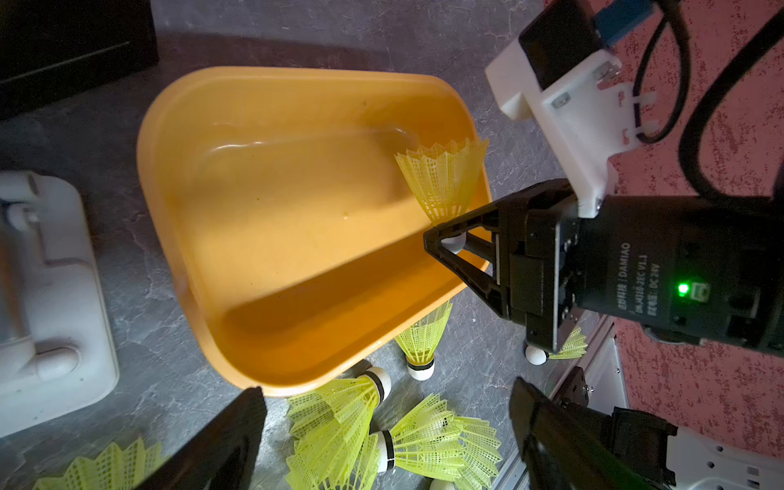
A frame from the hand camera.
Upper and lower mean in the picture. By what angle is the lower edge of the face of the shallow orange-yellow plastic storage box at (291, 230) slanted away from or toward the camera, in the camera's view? toward by 6°
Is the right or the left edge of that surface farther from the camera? right
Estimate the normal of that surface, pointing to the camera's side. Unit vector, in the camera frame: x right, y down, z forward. [0.60, -0.05, -0.80]
